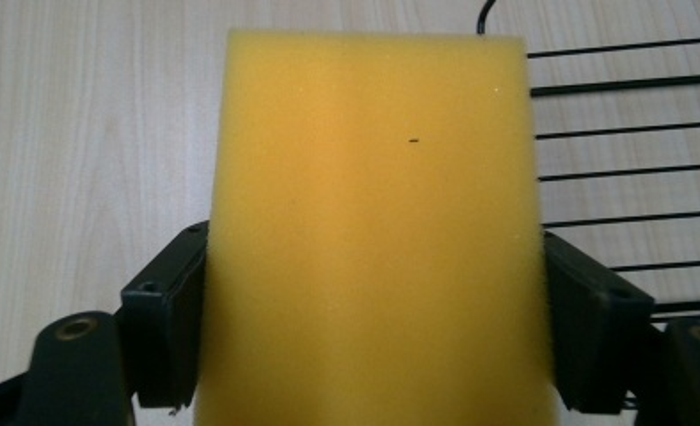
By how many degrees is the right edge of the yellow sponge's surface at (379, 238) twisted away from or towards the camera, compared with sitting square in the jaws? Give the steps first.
Normal (right, down, forward): [0.06, -0.17, -0.98]
Line between the fingertips: [1.00, 0.01, 0.07]
Result: Towards by 1°
